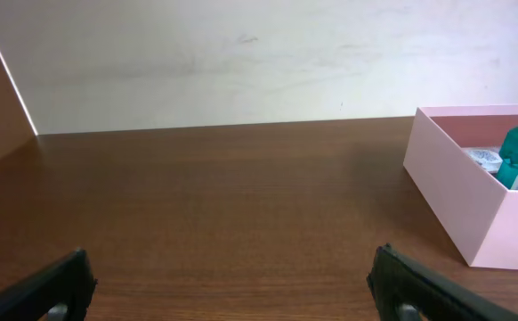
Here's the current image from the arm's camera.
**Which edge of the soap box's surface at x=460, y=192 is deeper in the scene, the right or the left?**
Left

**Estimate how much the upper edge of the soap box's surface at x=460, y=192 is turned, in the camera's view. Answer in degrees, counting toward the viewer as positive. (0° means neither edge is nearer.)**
4

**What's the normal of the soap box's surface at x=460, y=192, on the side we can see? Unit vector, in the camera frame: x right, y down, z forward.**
x=-1.00, y=0.02, z=0.07

